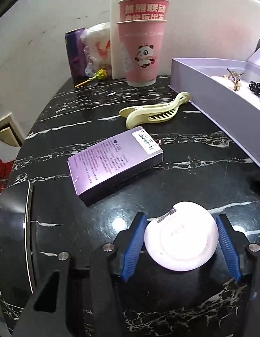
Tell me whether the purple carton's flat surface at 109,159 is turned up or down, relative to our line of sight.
up
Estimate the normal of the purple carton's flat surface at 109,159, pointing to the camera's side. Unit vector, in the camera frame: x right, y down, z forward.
(-0.15, -0.59, -0.80)
